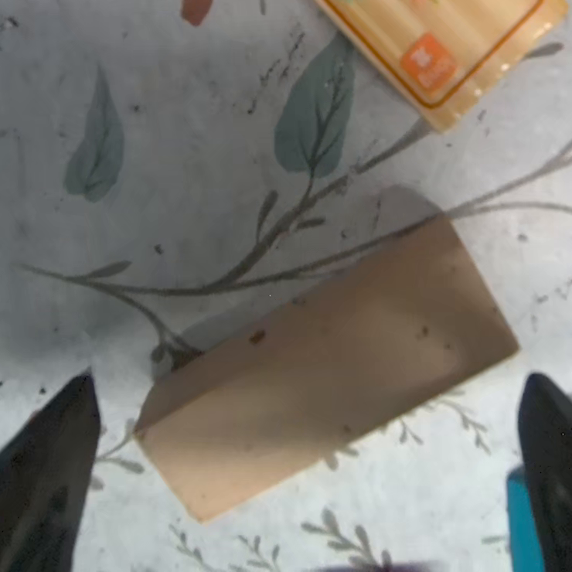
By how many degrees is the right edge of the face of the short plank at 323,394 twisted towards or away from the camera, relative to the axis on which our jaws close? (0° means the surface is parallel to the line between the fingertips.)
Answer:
2° towards the camera.
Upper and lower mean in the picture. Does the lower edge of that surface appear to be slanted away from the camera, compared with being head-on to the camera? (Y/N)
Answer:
Y
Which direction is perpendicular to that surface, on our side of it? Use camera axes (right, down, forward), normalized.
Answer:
[-0.06, 0.51, -0.86]
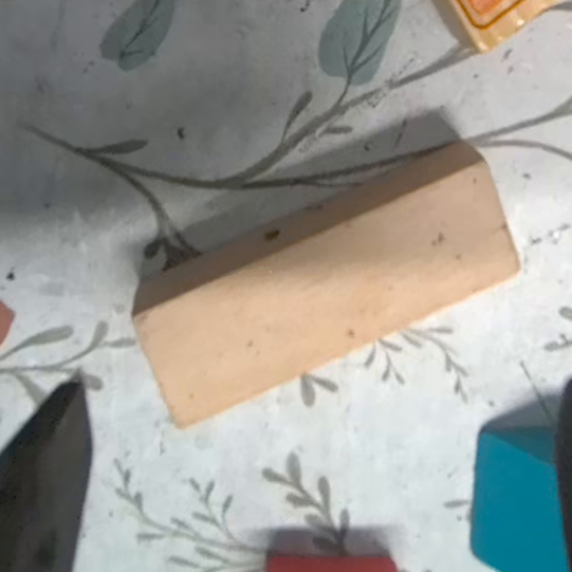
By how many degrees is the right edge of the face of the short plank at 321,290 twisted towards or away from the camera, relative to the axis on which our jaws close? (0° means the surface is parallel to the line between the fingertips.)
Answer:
7° away from the camera.
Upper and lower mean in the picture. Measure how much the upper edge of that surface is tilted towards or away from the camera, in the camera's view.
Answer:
25° towards the camera.
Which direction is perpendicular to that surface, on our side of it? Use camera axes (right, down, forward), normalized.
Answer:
[0.09, 0.42, -0.90]
